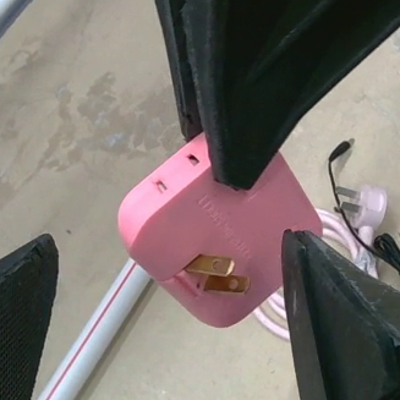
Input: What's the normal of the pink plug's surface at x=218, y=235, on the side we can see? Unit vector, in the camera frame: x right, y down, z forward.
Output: [0.40, 0.48, -0.78]
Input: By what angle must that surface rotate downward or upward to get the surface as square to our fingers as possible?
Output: Turn it 22 deg downward.
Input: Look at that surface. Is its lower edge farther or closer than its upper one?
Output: Farther.
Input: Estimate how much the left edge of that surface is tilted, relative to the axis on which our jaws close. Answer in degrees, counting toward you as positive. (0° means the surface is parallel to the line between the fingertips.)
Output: 23
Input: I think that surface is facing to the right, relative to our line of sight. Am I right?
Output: Yep.
